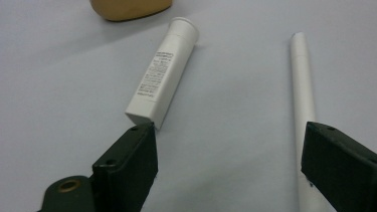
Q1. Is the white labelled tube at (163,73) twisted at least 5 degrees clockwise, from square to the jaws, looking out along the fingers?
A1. yes

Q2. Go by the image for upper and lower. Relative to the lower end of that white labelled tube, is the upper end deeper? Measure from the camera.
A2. yes

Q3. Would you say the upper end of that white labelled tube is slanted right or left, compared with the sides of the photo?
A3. right

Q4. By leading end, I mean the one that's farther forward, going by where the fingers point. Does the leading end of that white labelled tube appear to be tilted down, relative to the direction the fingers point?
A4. no

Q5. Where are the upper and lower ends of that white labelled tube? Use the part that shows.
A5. (189,20) and (139,124)

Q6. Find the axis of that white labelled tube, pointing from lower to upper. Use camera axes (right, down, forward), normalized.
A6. [0.33, -0.84, 0.42]

